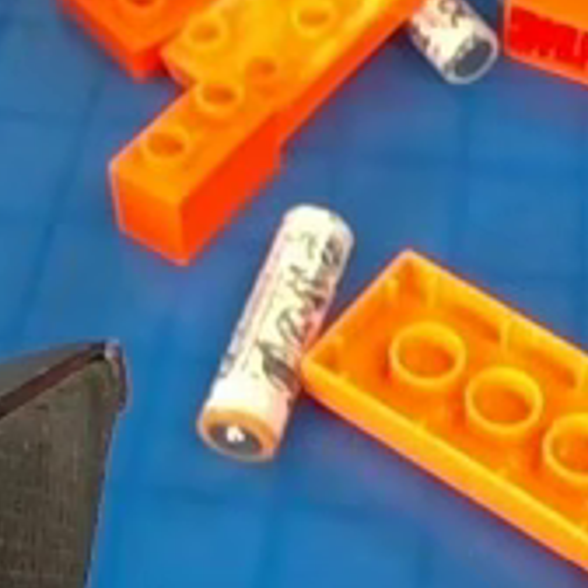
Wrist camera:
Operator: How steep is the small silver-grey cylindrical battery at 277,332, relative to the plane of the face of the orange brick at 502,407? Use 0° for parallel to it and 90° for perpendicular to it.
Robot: 2°
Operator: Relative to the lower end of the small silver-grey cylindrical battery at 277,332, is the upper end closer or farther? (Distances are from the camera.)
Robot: farther
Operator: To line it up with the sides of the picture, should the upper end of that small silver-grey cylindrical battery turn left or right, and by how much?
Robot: turn it 23° left
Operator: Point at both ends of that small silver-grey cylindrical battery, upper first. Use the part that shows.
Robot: 328,211 and 226,455
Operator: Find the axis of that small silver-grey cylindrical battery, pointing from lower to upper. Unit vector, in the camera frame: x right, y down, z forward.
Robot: x=0.33, y=-0.79, z=0.52
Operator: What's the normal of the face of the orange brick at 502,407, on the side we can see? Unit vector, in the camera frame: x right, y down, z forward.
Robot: x=-0.14, y=-0.55, z=-0.82
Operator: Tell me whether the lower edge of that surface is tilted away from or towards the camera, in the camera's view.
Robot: towards
